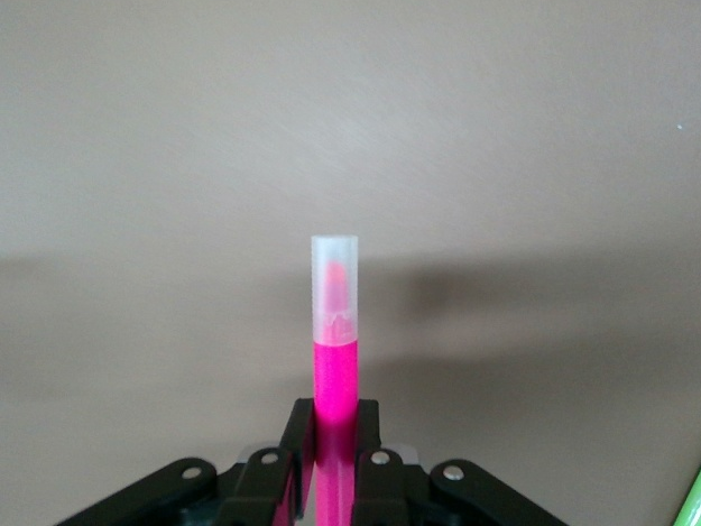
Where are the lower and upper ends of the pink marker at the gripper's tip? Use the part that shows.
(335, 525) and (335, 237)

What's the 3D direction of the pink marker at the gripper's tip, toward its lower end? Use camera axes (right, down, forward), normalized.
x=0.00, y=0.99, z=0.12

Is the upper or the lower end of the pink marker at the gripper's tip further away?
lower

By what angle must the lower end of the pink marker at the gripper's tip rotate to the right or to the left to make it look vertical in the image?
0°

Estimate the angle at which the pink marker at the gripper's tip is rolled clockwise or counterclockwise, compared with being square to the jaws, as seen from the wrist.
CW by 2°

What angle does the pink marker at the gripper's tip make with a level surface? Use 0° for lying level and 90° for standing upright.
0°

